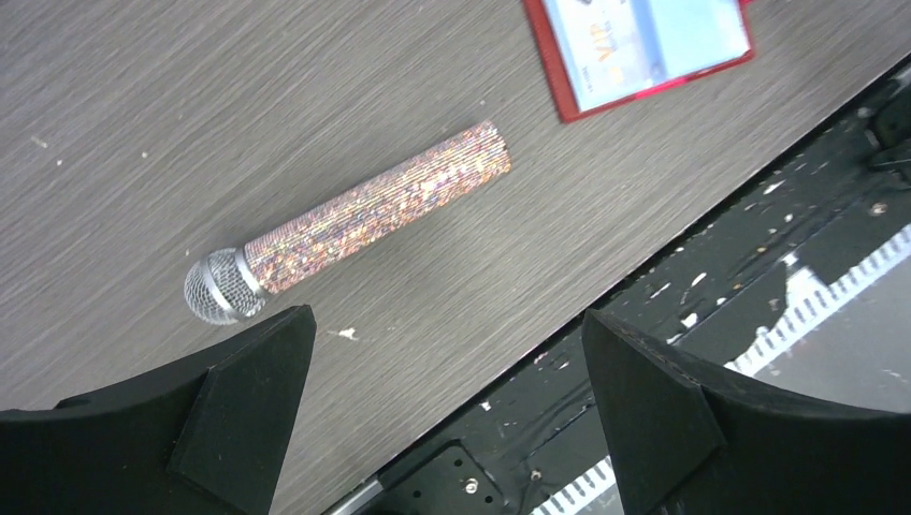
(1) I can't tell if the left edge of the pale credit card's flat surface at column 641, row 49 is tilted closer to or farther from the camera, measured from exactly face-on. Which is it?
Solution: Closer to the camera
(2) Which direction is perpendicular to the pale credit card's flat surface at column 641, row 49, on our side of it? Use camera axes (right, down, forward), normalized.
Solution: [0.09, 0.12, -0.99]
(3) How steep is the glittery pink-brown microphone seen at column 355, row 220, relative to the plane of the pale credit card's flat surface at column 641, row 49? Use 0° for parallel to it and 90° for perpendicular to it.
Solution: 3°
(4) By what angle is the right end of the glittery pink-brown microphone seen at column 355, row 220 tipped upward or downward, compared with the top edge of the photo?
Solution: 28° upward
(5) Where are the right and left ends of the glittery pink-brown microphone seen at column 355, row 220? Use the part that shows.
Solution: column 504, row 141 and column 190, row 308
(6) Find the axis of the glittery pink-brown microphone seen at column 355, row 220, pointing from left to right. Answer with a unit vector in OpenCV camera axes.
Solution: [0.88, -0.48, 0.07]
